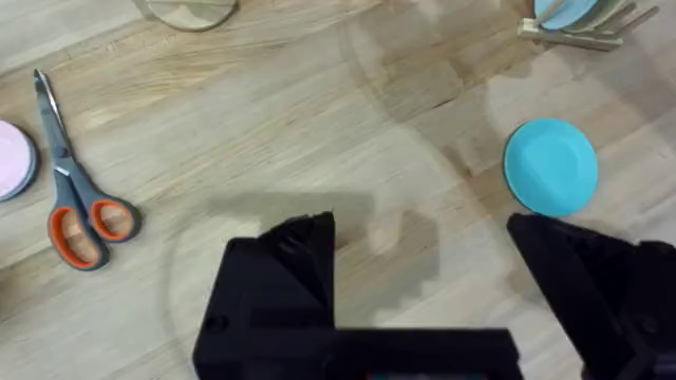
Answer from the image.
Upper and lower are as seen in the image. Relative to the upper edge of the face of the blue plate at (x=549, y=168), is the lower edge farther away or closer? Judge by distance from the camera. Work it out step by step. Normal (right, down, forward): (0.11, -0.13, -0.99)
Result: Closer.
